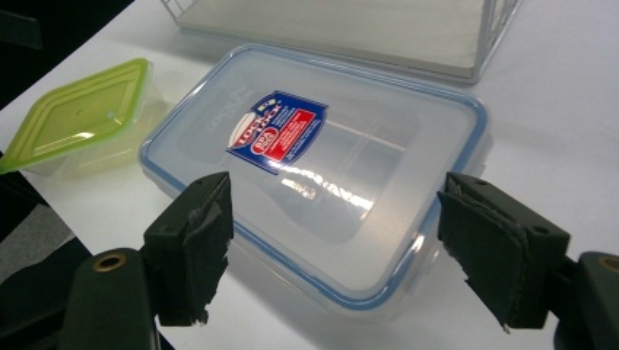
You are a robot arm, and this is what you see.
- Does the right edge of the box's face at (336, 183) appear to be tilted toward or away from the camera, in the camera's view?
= toward
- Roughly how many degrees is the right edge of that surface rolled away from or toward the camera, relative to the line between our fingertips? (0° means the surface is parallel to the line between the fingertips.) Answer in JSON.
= {"direction": "toward", "degrees": 17}
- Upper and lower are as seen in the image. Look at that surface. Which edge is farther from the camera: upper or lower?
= the upper edge
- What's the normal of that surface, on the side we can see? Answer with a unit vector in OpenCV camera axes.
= (-0.28, -0.50, -0.82)
